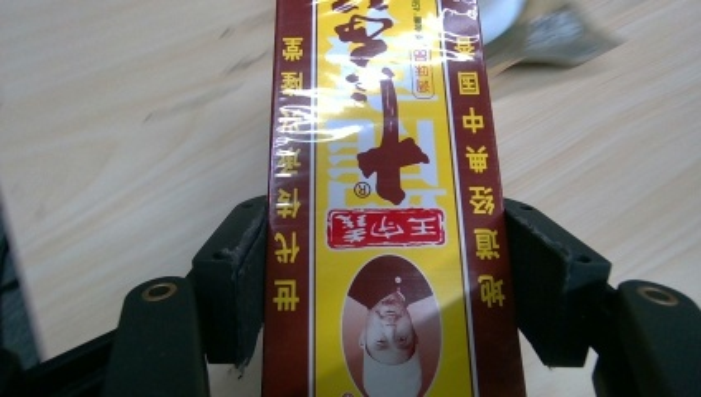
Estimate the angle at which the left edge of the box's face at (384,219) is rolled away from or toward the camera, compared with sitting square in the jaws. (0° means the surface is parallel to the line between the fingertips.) 1° toward.
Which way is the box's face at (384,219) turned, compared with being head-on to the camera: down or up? Up.
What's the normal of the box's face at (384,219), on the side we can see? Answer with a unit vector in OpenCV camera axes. (0.02, -0.26, -0.96)
